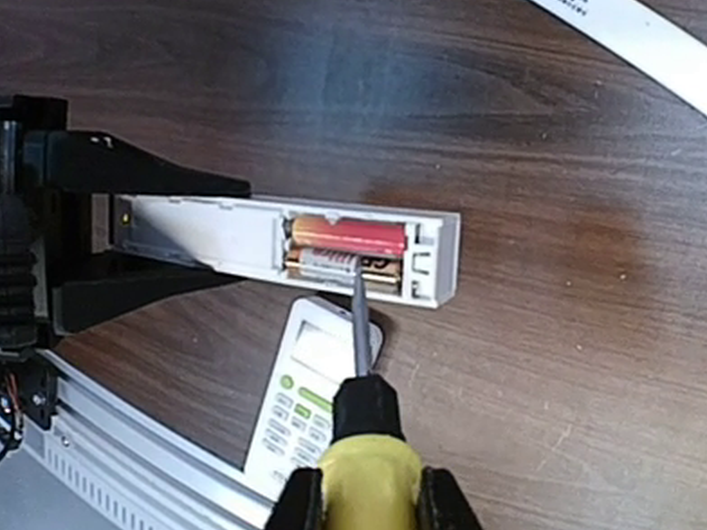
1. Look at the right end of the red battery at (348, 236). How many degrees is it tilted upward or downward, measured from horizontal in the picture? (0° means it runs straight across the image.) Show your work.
Ends: right (406, 242); left (290, 229)
Result: 7° downward
